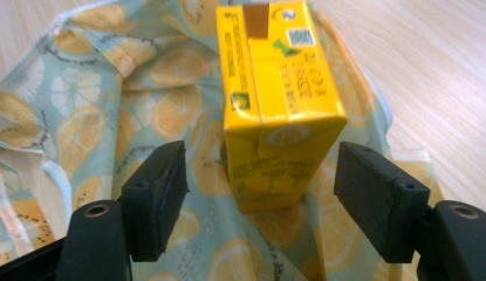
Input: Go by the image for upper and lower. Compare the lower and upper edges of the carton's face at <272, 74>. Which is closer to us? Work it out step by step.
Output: Normal (right, down, forward): (0.00, -0.45, -0.89)
Result: The lower edge
